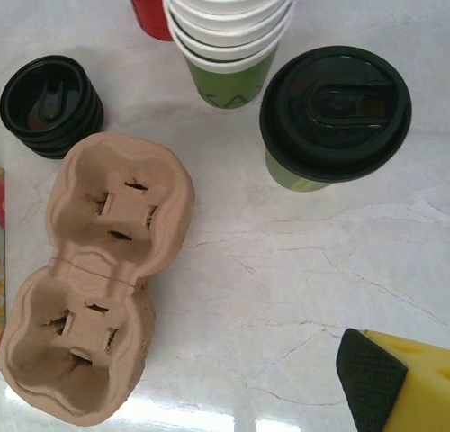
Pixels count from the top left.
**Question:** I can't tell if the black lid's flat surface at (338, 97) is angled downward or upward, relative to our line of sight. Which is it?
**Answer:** upward

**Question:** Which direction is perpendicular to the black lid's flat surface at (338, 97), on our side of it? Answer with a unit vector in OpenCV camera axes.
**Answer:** [-0.01, -0.14, -0.99]

